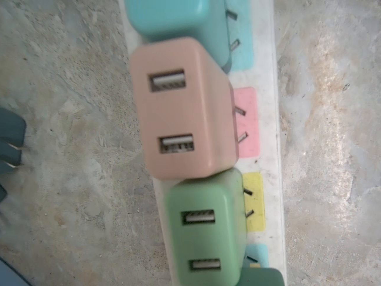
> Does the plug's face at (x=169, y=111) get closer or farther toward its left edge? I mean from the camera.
Farther
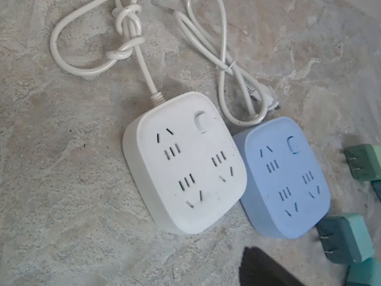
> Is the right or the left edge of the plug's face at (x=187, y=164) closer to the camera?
Left
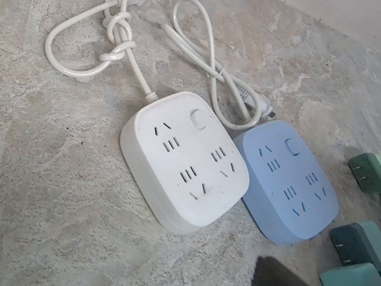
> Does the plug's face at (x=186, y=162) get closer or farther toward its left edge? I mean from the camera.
Closer
